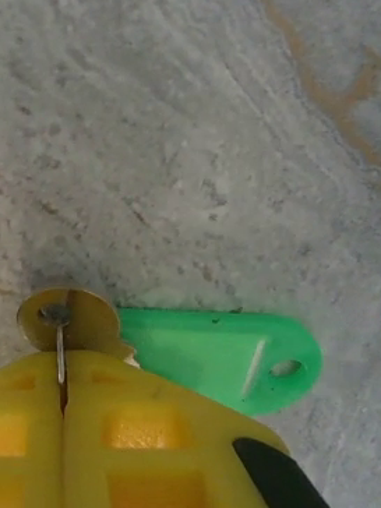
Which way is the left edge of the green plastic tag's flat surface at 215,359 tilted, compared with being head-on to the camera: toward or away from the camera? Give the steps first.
Normal (right, down, forward): x=0.20, y=0.54, z=-0.82
Result: toward the camera
